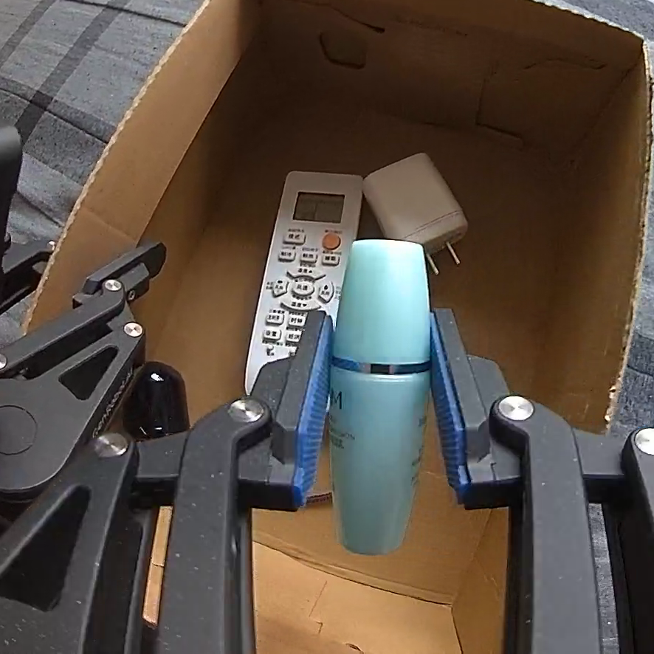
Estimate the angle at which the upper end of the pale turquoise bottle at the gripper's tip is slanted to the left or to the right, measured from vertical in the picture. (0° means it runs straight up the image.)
2 degrees to the right

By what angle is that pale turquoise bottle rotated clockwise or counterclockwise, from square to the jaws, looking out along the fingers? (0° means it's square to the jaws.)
2 degrees clockwise

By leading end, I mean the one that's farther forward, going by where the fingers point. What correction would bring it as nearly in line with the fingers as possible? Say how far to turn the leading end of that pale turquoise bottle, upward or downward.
turn it 62 degrees downward

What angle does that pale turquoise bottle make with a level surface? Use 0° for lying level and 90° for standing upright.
9 degrees

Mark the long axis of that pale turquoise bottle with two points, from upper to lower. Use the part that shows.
column 382, row 240 and column 373, row 554

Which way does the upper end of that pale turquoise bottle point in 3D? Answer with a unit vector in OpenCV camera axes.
x=0.04, y=-1.00, z=-0.04

